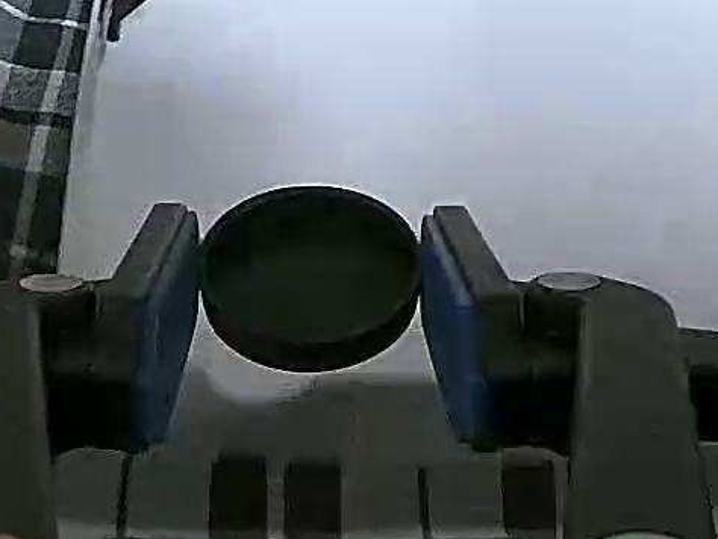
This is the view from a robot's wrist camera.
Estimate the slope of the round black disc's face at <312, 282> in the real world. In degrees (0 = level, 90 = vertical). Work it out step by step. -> Normal (right, down, forward): (-0.05, -0.59, -0.81)
Up: (0.18, -0.63, -0.76)
Result: 14 degrees
